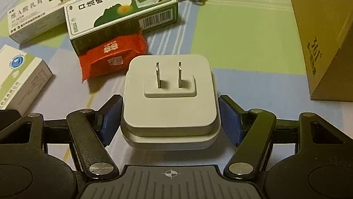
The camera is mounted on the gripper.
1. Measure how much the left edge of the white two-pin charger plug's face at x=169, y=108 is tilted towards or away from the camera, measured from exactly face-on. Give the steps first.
Normal (right, down, forward): [-0.05, -0.60, -0.80]
Result: away by 5°
